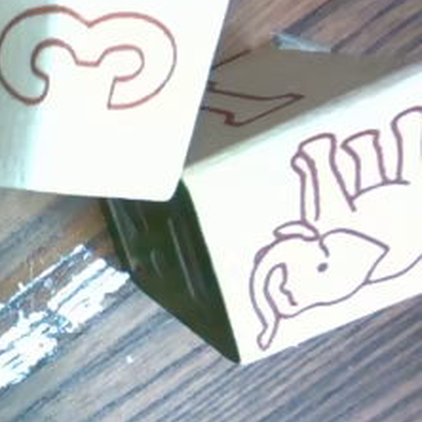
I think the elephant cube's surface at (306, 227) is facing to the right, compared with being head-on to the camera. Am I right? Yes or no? Yes.
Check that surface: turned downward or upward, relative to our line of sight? Downward.
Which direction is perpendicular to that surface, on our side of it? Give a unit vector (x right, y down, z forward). (0.55, 0.29, -0.79)
